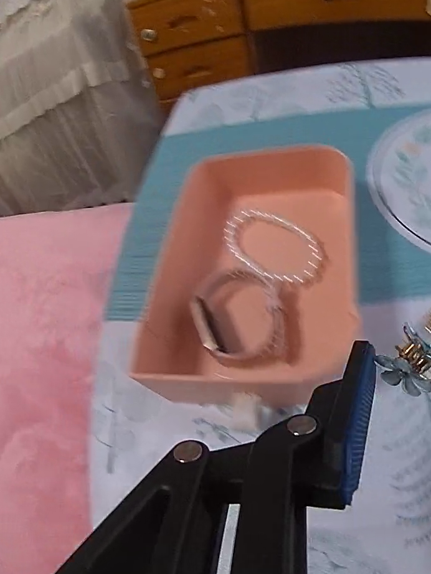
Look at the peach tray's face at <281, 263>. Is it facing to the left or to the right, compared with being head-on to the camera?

Left

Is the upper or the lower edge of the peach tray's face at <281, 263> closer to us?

Lower

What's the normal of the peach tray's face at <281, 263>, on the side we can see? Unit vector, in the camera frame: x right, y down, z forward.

[-0.36, -0.50, -0.78]

